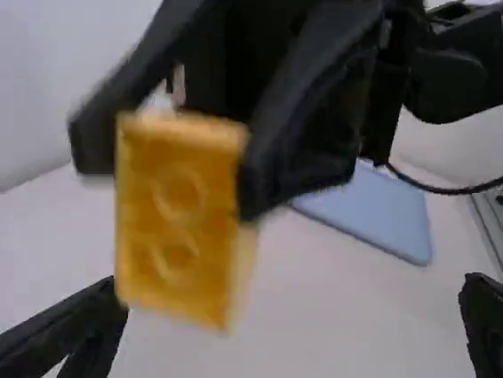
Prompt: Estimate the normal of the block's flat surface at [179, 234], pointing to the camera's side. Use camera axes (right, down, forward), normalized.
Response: (-0.25, 0.24, -0.94)

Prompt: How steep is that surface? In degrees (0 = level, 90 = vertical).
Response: 76 degrees

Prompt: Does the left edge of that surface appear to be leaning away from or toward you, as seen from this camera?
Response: away from me

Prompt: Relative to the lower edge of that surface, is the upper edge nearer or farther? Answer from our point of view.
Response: nearer

